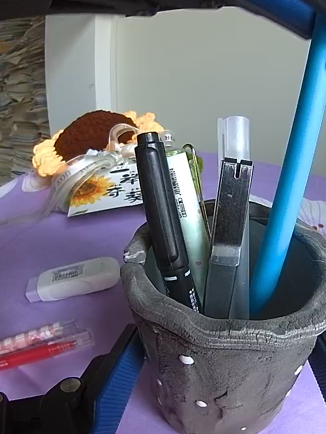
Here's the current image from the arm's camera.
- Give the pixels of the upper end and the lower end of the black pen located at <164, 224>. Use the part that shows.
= <145, 132> and <187, 315>
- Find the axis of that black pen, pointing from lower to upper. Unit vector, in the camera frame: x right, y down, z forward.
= x=-0.22, y=-0.96, z=-0.18
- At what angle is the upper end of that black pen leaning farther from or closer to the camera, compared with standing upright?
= 20 degrees farther.
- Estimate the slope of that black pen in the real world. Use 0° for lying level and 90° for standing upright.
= 68 degrees.
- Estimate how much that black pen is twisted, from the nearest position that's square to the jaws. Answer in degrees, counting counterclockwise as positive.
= 10
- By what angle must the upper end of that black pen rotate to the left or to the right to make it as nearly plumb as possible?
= Turn it 10 degrees right.
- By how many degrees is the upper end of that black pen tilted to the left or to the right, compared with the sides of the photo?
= 13 degrees left.
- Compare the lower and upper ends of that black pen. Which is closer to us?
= Upper.
